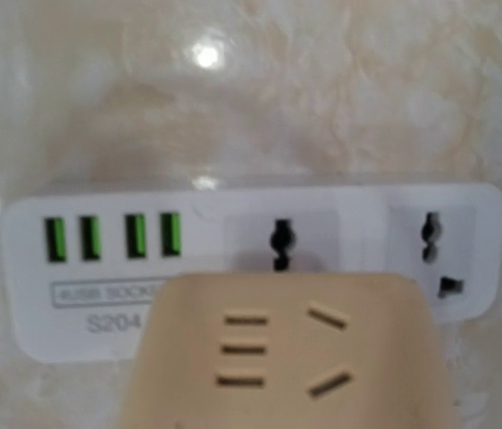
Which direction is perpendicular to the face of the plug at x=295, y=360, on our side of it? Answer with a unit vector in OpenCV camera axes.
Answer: x=-0.04, y=-0.81, z=-0.59
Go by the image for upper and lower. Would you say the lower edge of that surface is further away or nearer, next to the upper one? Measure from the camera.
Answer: nearer
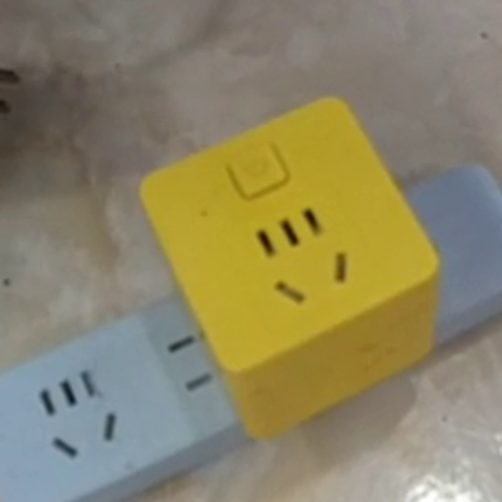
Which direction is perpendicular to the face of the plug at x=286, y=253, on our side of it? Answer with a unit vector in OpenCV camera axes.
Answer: x=-0.09, y=-0.41, z=-0.91
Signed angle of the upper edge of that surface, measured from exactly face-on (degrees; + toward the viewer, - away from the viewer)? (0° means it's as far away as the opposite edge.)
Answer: -24
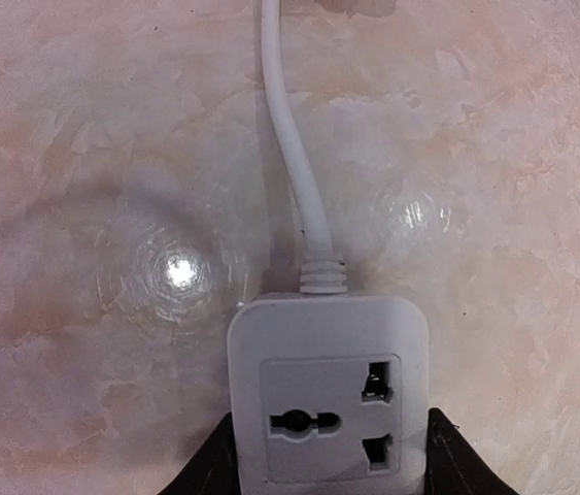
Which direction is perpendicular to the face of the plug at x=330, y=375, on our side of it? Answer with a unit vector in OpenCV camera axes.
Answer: x=-0.02, y=-0.16, z=-0.99
